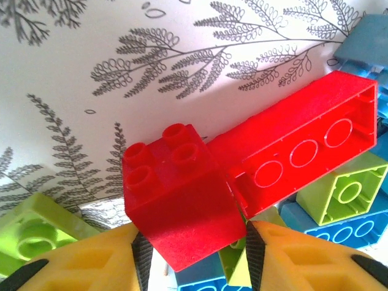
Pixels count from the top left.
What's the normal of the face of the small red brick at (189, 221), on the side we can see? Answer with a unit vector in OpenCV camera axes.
x=0.21, y=0.48, z=-0.85

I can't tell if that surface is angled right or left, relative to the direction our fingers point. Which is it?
Right.

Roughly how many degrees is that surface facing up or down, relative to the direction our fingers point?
Down by 3 degrees.

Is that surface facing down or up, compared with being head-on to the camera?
Down.

